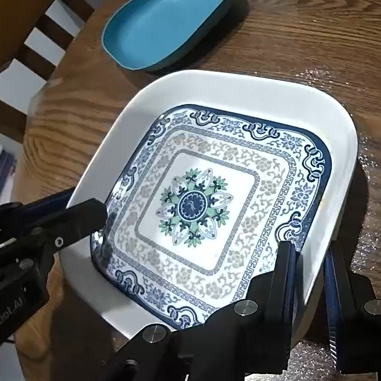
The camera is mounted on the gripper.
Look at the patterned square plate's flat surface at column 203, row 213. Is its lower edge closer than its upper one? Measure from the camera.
yes

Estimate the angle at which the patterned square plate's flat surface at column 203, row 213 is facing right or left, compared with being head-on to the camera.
26° left

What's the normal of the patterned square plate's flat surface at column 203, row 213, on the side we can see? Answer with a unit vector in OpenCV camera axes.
[-0.46, -0.31, -0.83]

